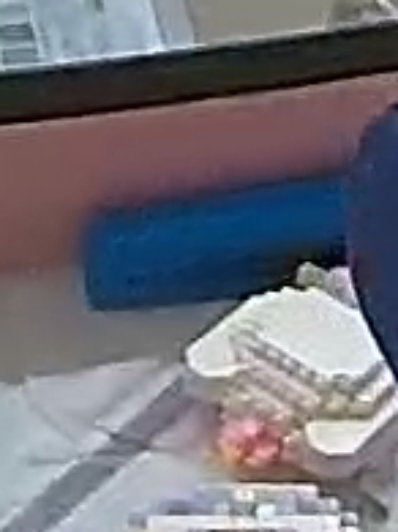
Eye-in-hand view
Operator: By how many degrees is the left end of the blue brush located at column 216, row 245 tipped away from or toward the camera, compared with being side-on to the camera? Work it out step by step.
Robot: Ends: left column 77, row 273; right column 353, row 215
Axis, right to left (right, down, forward): (-0.97, 0.18, -0.14)
Result: toward by 9°
